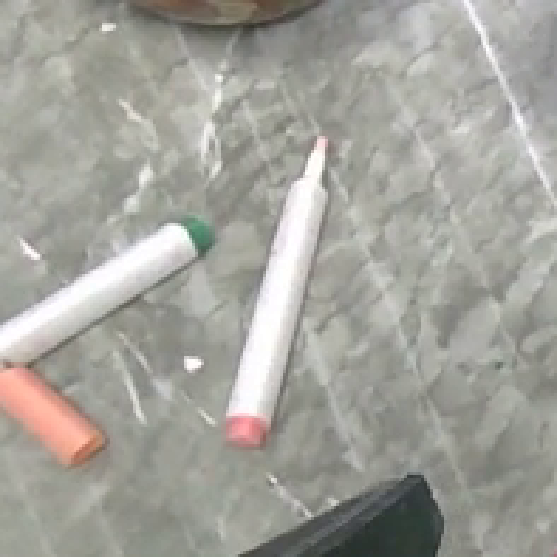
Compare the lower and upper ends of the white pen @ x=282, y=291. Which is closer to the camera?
lower

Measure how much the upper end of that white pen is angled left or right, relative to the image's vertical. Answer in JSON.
{"direction": "right", "degrees": 15}

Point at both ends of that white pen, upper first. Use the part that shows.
x=324, y=137 and x=240, y=446

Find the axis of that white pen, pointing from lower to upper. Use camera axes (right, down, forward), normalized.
[0.23, -0.87, 0.43]

